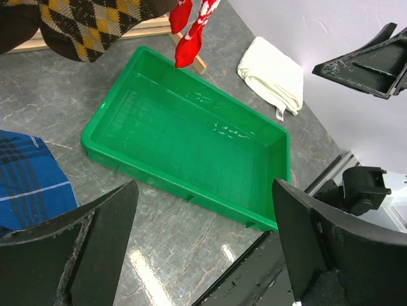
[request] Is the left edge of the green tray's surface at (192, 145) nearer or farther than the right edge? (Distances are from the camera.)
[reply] nearer
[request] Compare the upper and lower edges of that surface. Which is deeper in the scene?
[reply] the upper edge
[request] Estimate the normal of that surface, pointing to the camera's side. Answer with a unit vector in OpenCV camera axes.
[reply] [0.48, -0.45, -0.75]
